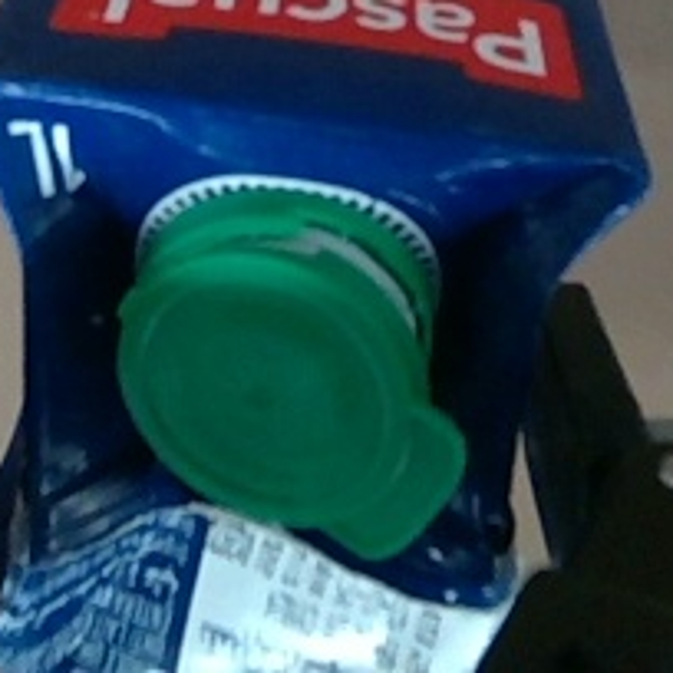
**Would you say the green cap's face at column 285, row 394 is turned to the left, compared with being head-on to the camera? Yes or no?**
Yes

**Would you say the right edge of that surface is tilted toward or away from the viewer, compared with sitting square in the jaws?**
Toward

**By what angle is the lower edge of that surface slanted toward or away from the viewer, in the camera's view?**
37° away

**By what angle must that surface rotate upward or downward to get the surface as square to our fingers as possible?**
Turn it 10° up

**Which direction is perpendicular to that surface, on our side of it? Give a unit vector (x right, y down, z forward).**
(-0.17, 0.55, -0.82)

